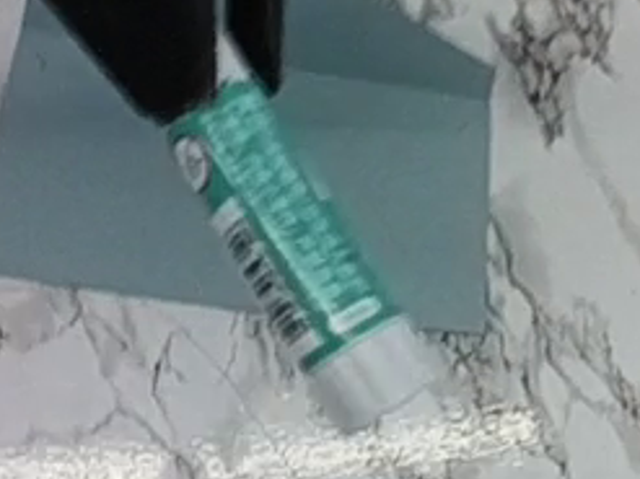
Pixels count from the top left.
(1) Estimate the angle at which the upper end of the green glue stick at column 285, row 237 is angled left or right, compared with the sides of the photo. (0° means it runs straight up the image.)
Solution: 31 deg left
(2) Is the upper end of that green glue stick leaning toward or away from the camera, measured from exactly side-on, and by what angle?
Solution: 11 deg away
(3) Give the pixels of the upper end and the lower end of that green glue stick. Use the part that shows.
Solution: column 184, row 60 and column 392, row 410
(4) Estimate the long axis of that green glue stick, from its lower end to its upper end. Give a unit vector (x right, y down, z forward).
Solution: [-0.51, -0.85, 0.15]
